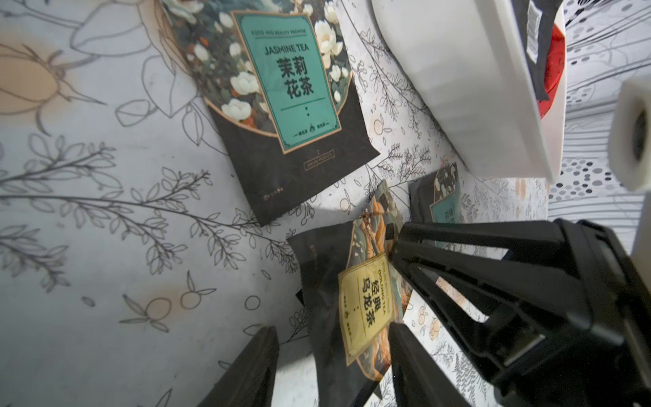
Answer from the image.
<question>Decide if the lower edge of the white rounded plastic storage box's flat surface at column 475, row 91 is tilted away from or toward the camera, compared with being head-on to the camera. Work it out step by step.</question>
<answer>Normal (right, down, forward): x=-0.44, y=0.89, z=-0.11
Result: away</answer>
